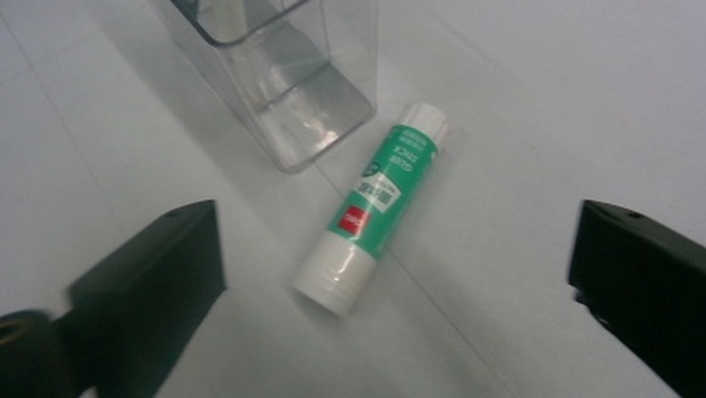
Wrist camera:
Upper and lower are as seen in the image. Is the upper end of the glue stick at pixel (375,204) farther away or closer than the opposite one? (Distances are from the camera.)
farther away
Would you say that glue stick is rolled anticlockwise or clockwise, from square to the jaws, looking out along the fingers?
clockwise
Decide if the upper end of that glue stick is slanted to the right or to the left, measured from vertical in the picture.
right
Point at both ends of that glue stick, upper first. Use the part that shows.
(431,105) and (319,304)
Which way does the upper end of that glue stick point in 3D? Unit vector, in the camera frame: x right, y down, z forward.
x=0.49, y=-0.83, z=0.27
